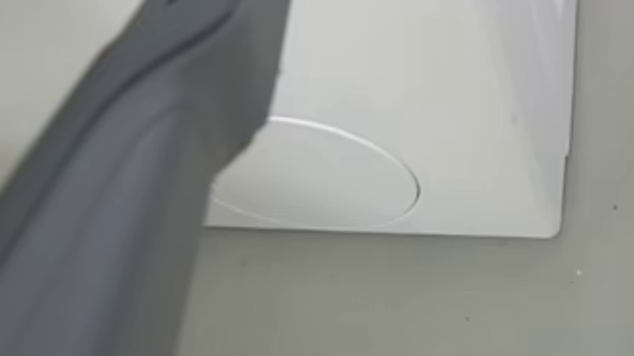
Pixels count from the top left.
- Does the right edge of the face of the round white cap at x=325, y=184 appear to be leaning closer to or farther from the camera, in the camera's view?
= closer
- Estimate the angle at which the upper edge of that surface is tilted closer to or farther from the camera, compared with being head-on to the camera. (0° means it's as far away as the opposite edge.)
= 67 degrees closer
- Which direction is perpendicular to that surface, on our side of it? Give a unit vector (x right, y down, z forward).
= [-0.21, 0.90, -0.38]
